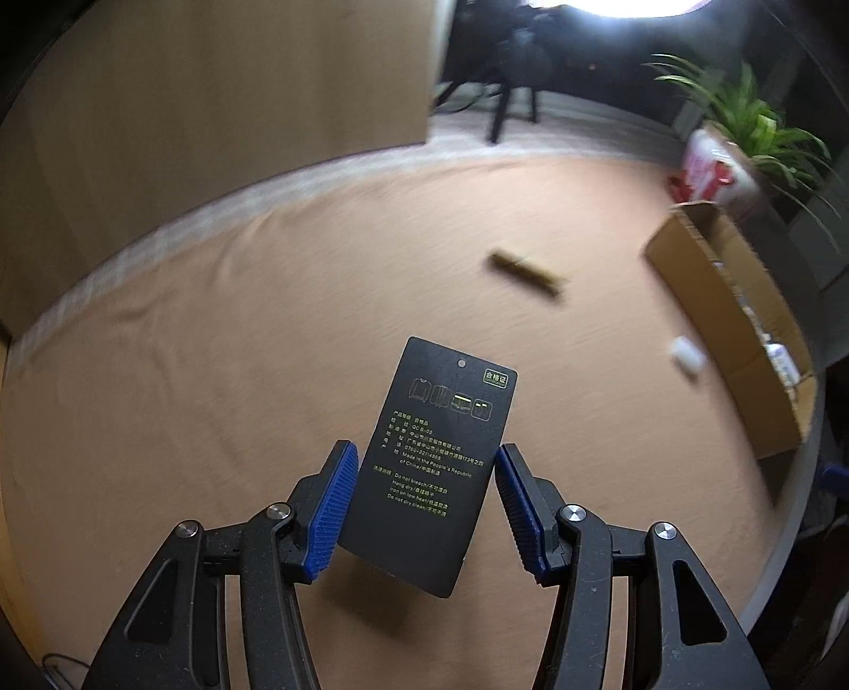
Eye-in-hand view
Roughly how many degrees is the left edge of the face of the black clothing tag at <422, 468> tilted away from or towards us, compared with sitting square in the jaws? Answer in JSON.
{"direction": "away", "degrees": 1}
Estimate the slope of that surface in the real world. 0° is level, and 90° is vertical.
11 degrees
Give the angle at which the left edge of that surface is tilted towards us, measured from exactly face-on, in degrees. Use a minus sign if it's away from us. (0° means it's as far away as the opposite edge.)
-1
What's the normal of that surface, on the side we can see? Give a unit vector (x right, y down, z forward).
(-0.01, -0.34, -0.94)
